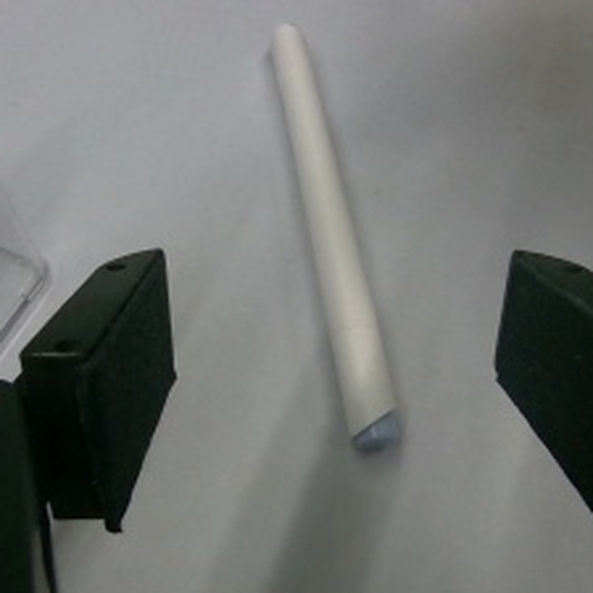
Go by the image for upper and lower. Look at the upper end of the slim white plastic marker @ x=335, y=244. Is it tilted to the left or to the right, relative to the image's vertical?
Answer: Left.
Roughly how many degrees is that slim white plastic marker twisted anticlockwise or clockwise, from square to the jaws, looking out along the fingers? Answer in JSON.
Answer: {"direction": "anticlockwise", "degrees": 13}
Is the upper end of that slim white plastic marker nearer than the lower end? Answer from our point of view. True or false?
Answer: False.
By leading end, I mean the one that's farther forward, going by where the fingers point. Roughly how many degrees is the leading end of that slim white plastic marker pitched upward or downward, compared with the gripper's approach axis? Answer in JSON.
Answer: {"direction": "up", "degrees": 46}
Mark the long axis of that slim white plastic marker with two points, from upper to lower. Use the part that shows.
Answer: x=284, y=24 and x=381, y=450
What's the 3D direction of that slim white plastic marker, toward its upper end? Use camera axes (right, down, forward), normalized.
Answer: (-0.16, -0.86, 0.48)
